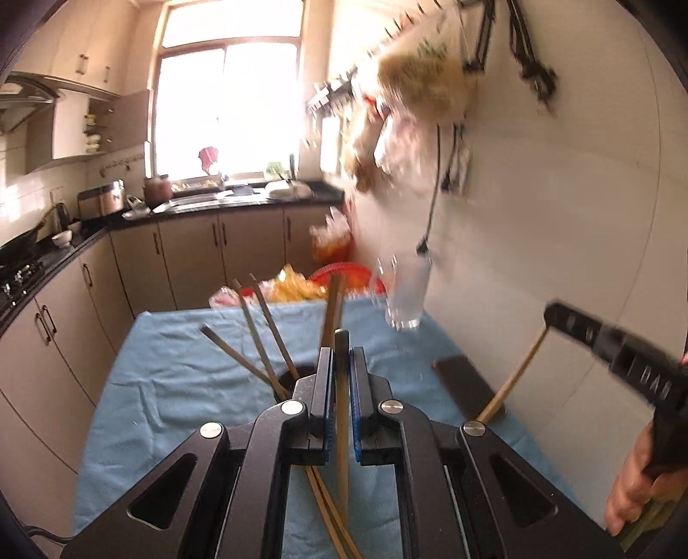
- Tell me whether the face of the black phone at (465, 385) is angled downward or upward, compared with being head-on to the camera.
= Up
